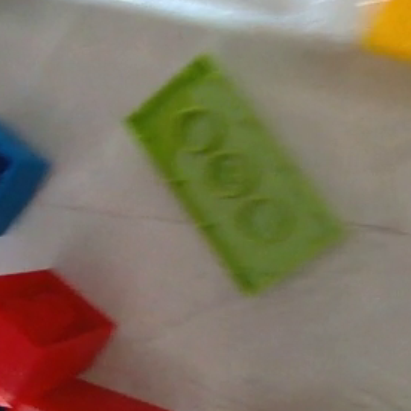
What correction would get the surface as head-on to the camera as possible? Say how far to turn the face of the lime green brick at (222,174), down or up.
turn it down by 5 degrees
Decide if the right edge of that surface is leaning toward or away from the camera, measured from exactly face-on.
toward the camera
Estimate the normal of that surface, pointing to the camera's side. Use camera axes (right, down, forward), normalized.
[-0.27, -0.03, -0.96]
